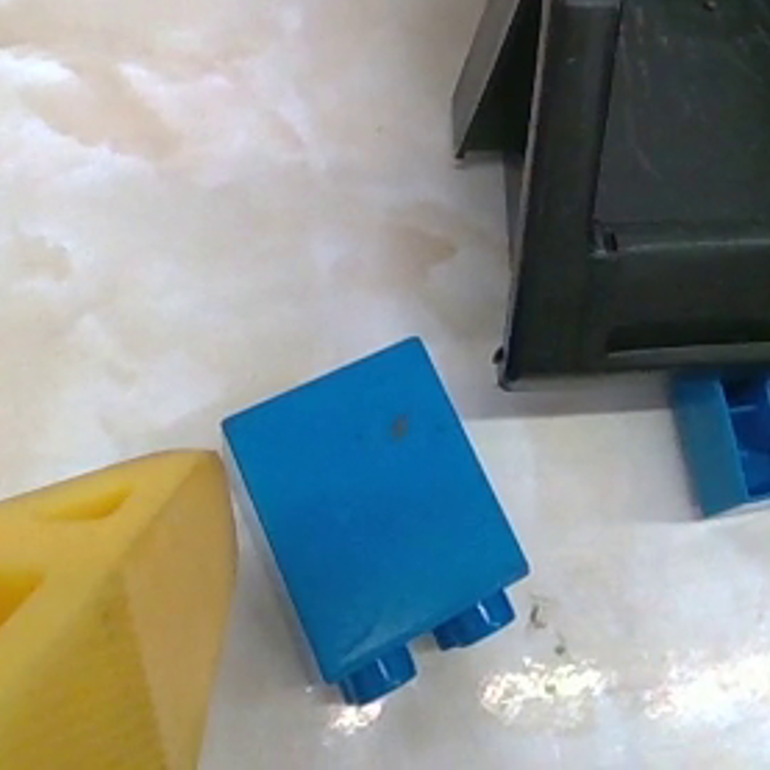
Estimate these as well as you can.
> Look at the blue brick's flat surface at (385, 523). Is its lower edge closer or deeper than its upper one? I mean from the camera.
closer
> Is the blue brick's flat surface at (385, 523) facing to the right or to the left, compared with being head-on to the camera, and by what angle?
5 degrees to the right
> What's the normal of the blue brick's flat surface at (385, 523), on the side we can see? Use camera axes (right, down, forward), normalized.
[0.08, -0.25, -0.96]
